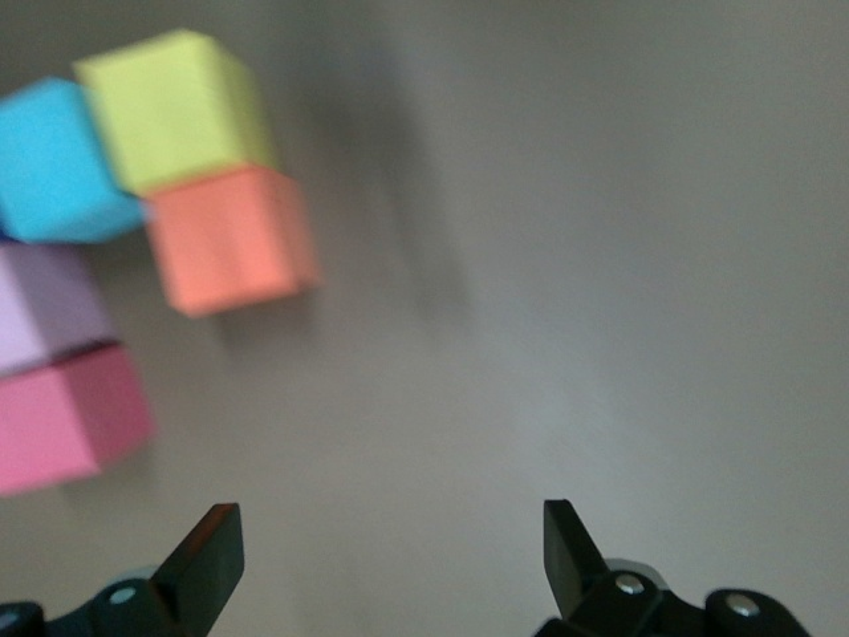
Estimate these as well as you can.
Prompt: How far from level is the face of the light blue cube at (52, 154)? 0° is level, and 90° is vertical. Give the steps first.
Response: Normal (right, down, forward): (-0.01, 0.16, -0.99)
Up: (-0.03, 0.15, -0.99)
Result: 1°

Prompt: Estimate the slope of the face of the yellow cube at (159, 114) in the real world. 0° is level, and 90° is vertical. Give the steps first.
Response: Normal (right, down, forward): (0.00, 0.13, -0.99)
Up: (-0.03, 0.15, -0.99)
Result: 2°

